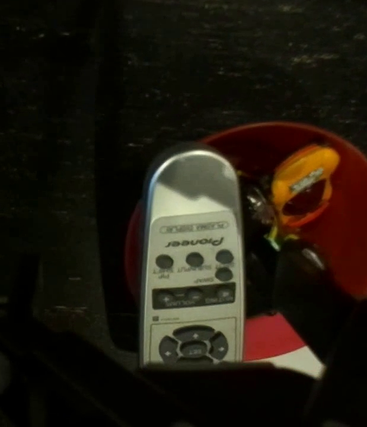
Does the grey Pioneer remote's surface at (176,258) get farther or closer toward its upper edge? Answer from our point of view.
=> Closer.
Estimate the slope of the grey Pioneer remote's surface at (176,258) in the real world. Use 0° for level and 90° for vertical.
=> 1°.
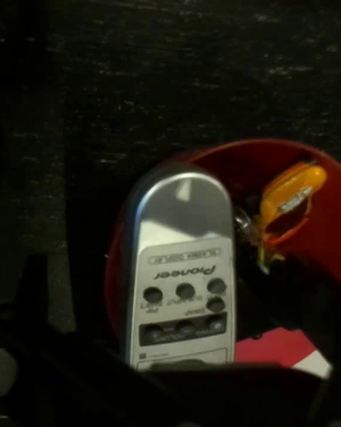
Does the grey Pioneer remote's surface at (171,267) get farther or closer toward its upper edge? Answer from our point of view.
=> Closer.
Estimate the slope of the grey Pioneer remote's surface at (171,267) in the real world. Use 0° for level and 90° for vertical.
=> 2°.
